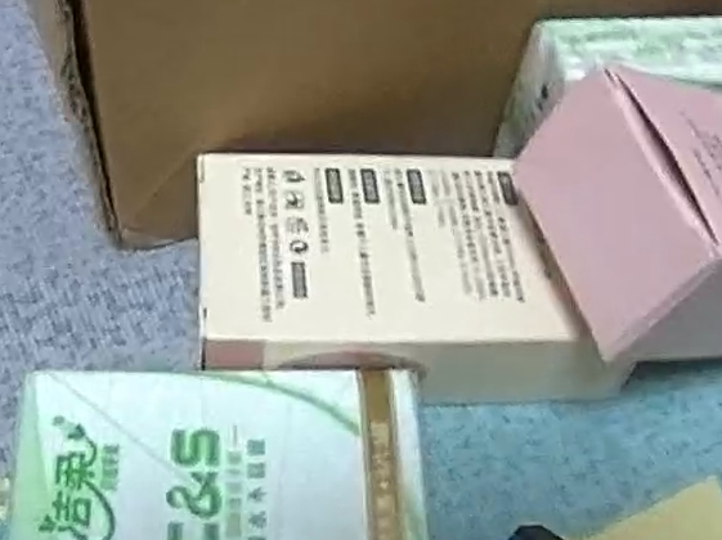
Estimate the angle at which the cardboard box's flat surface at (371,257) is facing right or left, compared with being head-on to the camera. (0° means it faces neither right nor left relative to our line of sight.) right by 10 degrees
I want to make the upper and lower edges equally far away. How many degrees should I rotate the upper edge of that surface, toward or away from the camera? turn it toward the camera by 36 degrees
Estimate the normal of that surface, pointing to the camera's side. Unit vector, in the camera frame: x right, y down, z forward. [0.13, -0.58, -0.81]
